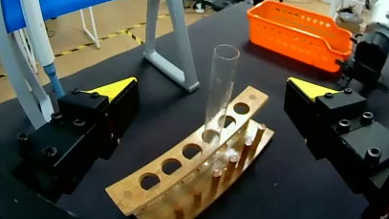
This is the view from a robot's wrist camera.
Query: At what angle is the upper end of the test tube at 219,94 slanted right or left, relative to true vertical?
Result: right by 4 deg
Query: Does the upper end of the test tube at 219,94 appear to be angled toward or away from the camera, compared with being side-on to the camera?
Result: toward
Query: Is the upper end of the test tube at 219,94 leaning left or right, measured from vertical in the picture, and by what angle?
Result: right by 10 deg
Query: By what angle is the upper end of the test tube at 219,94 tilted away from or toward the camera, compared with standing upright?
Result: 0 deg
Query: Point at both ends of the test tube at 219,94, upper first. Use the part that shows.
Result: 228,44 and 209,143
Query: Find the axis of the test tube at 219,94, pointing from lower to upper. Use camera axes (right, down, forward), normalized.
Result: [0.05, -0.62, -0.78]
